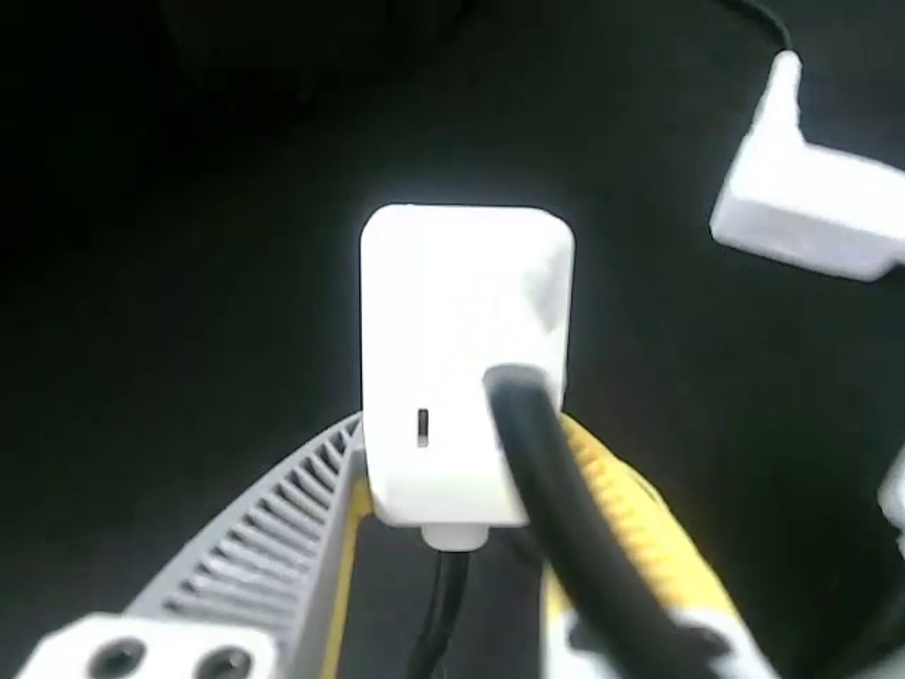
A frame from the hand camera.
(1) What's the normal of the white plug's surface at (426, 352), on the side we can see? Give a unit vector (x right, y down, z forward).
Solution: x=-0.17, y=0.15, z=-0.97
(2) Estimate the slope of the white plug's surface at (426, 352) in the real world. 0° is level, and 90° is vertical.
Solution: 30 deg
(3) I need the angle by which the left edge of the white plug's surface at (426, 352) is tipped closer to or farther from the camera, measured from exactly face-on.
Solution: 12 deg farther from the camera
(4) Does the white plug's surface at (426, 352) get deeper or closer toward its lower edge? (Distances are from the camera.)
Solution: deeper
